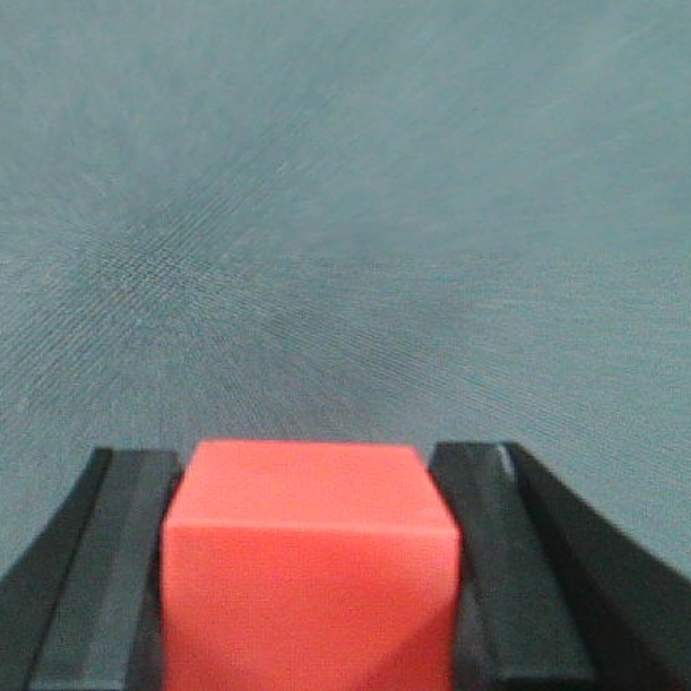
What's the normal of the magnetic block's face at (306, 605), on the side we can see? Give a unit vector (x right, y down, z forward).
[0.03, 0.29, -0.96]
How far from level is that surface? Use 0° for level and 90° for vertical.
33 degrees
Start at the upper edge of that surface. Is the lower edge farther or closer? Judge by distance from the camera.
farther
